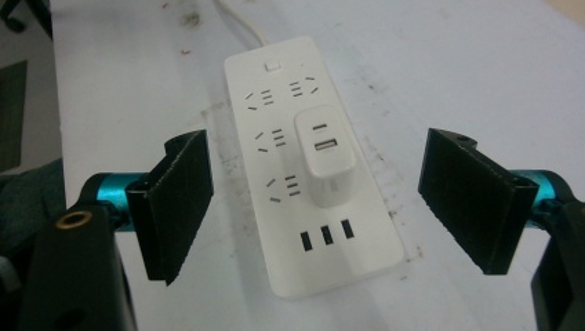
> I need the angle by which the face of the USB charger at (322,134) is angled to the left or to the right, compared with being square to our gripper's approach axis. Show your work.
Normal (right, down, forward): x=-0.17, y=-0.44, z=-0.88
Fingers: x=-0.01, y=-0.31, z=0.95
Result: 14 deg left.
